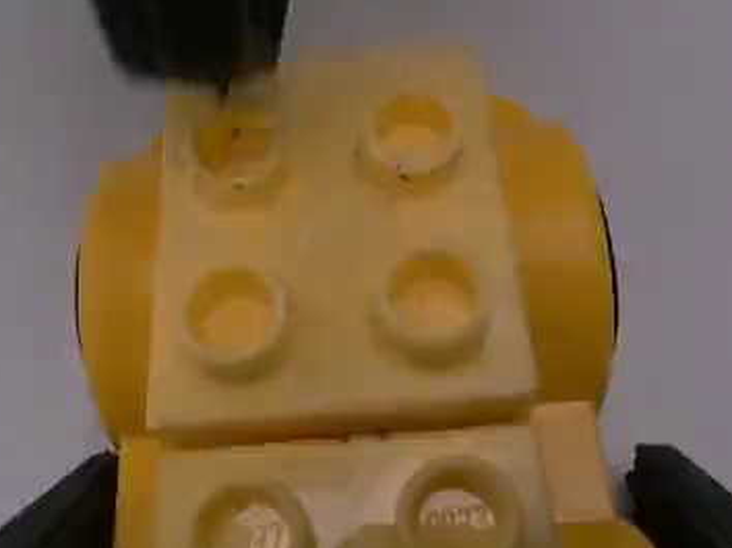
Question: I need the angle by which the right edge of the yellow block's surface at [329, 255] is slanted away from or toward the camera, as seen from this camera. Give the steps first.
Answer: Normal (right, down, forward): x=-0.06, y=-0.36, z=-0.93
Result: 6 degrees toward

